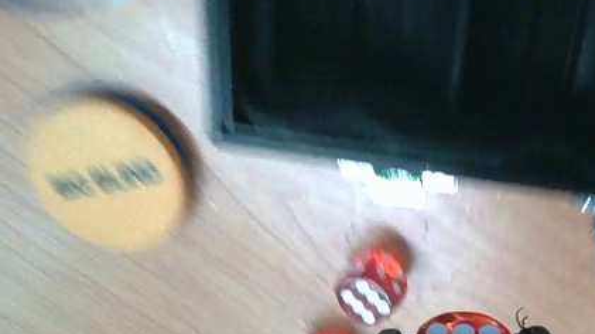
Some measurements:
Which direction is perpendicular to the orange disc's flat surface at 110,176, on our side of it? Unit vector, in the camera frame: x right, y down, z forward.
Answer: (-0.31, 0.39, -0.87)
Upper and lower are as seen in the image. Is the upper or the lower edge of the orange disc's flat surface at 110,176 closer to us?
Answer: upper
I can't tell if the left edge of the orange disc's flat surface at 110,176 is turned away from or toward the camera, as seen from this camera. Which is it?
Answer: away
